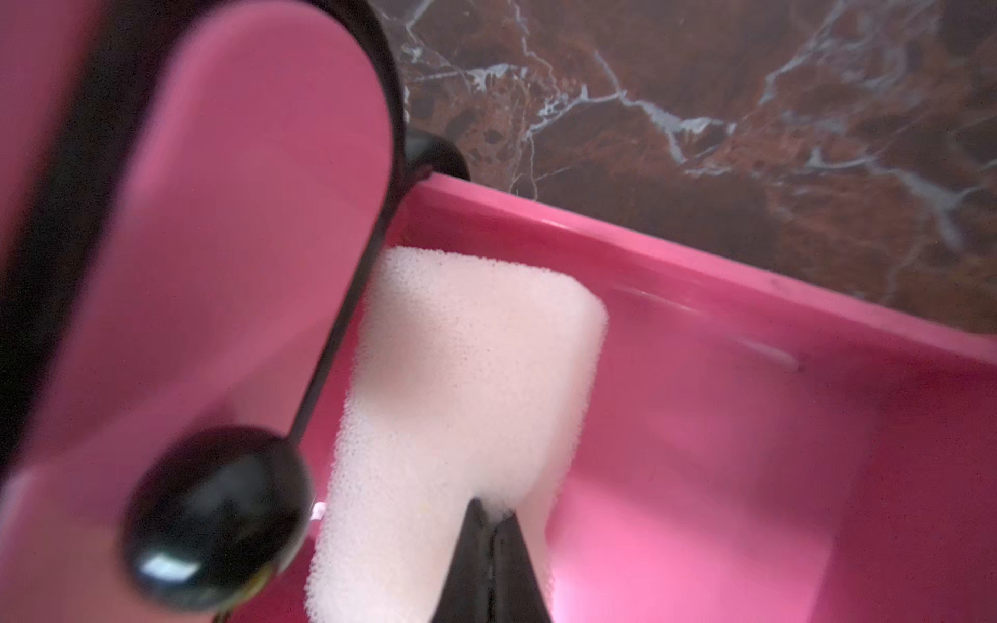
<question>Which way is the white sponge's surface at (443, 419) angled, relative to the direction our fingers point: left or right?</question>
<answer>Left</answer>
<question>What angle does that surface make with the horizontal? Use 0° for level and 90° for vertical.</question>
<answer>4 degrees</answer>
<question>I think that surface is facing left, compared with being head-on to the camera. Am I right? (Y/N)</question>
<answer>Y</answer>
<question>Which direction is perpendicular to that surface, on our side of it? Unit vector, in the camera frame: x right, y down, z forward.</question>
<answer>[-0.27, -0.15, -0.95]</answer>
